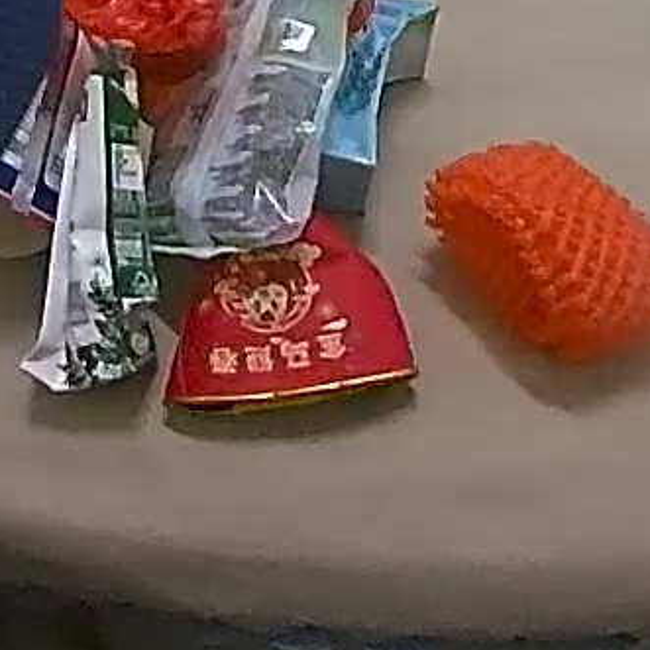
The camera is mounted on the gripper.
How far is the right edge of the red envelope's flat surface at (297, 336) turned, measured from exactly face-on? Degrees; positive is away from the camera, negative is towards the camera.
-5
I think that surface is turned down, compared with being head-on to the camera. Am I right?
No.
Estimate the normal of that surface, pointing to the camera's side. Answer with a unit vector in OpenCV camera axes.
(-0.06, -0.29, -0.96)
